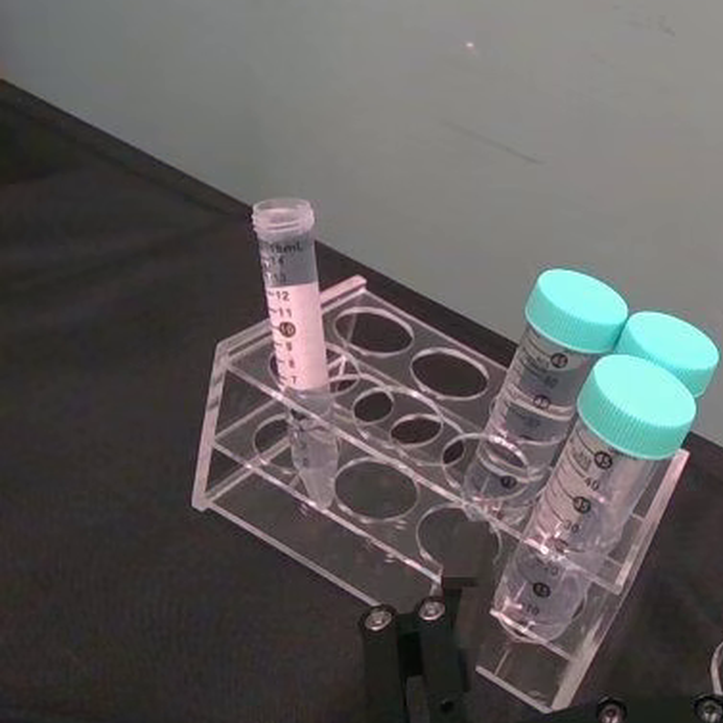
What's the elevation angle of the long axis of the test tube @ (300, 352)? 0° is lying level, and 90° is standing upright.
69 degrees

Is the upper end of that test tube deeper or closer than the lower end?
Closer

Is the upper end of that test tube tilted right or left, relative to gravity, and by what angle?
Left by 11 degrees

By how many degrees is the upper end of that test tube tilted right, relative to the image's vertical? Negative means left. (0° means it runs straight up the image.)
-7

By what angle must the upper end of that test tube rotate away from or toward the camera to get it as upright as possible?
Turn it toward the camera by 18 degrees

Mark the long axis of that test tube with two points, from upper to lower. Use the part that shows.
(281, 199) and (320, 508)

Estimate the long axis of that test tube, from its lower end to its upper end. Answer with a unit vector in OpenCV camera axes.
(-0.09, -0.86, -0.50)

